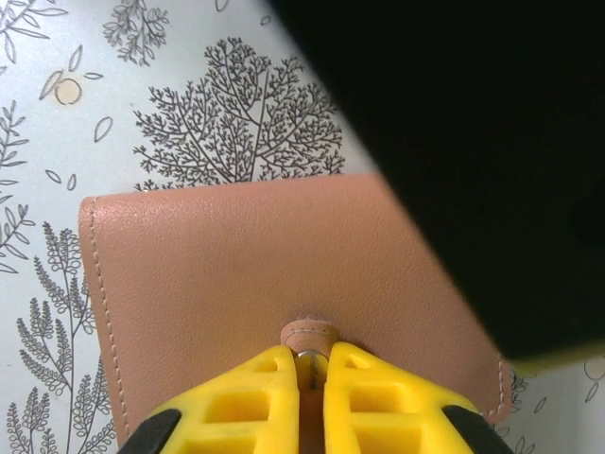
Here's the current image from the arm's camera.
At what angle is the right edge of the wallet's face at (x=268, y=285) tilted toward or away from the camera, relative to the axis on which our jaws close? 1 degree toward
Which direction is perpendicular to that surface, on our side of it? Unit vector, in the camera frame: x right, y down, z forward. (-0.02, 0.04, -1.00)
